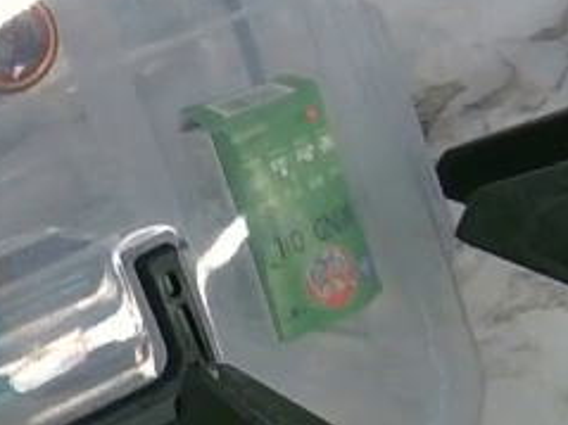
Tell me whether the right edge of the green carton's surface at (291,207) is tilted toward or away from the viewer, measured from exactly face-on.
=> away from the viewer
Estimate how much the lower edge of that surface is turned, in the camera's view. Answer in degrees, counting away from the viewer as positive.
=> -2
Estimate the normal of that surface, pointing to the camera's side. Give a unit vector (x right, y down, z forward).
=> (0.51, -0.02, -0.86)
